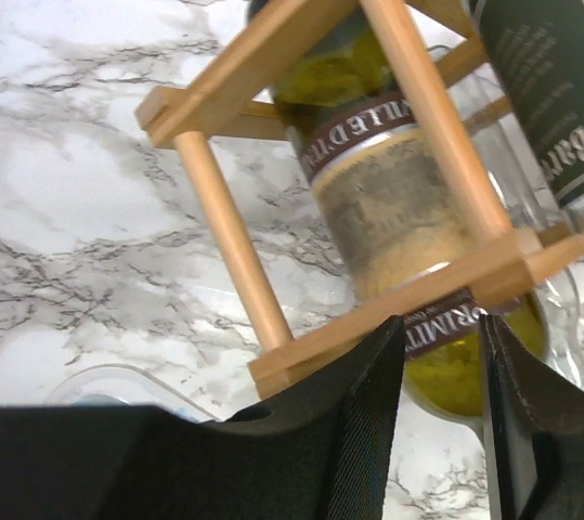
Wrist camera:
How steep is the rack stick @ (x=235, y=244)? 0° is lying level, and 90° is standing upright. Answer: 4°
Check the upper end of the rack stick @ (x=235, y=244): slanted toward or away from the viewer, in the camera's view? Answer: away from the viewer
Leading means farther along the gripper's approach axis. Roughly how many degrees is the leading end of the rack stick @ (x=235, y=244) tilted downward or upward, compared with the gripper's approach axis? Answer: 33° upward
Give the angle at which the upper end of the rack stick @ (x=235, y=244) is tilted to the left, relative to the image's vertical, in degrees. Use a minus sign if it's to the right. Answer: 24
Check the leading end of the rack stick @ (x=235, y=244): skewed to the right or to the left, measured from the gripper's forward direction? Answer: to the left
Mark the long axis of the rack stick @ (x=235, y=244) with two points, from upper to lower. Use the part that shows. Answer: (x=186, y=131) and (x=281, y=346)
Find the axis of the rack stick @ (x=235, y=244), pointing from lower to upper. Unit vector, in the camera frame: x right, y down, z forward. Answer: x=-0.38, y=-0.89, z=0.26
